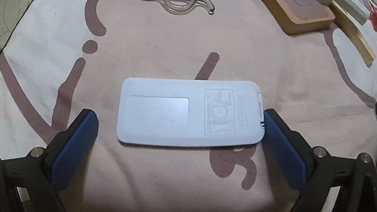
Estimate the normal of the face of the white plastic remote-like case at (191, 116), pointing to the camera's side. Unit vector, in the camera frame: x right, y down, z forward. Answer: (0.06, -0.27, -0.96)
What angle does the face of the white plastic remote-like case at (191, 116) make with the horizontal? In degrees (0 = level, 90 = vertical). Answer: 3 deg
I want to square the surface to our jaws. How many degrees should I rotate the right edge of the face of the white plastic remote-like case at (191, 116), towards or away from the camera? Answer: Turn it away from the camera by 1 deg
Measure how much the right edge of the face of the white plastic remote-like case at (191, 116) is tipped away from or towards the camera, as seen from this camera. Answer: Away by 4 deg
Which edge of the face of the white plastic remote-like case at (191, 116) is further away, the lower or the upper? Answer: Upper
